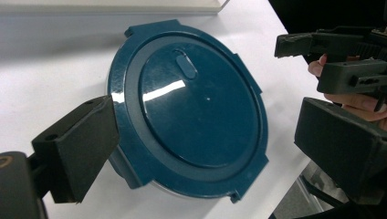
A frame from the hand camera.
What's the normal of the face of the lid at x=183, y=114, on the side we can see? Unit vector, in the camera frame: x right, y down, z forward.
x=0.50, y=-0.36, z=-0.79
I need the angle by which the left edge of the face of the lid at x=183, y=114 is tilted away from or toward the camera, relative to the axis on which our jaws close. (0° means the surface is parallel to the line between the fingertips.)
toward by 30°
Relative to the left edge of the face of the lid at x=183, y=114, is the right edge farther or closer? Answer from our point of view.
farther
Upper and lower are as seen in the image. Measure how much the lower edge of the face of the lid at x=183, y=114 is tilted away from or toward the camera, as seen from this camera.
toward by 22°
